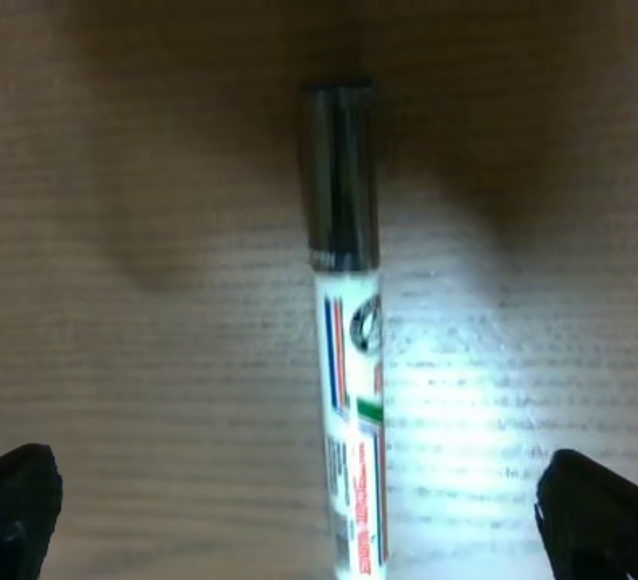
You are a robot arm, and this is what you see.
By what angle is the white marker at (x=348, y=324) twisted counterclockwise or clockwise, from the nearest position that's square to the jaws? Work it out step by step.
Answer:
Ends: upper (x=333, y=84); lower (x=363, y=579)
Axis, lower to upper (right, down, forward): (-0.07, -0.94, -0.34)
Fingers: (-0.04, -0.44, 0.90)
Result: counterclockwise by 6 deg
